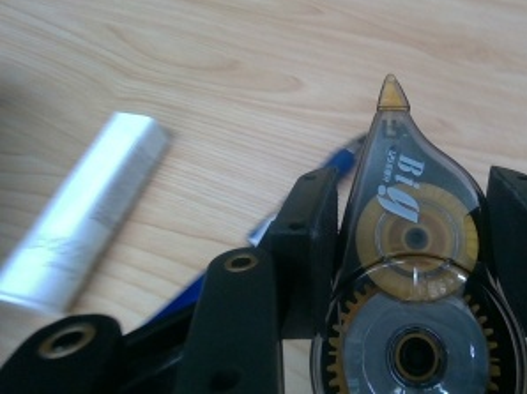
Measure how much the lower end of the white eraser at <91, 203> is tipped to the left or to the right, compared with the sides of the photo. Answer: 33 degrees to the left
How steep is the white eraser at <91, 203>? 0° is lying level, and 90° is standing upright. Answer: 3 degrees
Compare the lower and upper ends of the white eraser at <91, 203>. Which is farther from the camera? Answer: the upper end
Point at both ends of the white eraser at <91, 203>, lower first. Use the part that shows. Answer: <24, 306> and <147, 116>
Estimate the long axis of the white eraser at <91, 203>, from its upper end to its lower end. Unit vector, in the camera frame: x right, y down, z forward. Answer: x=-0.29, y=0.84, z=-0.46
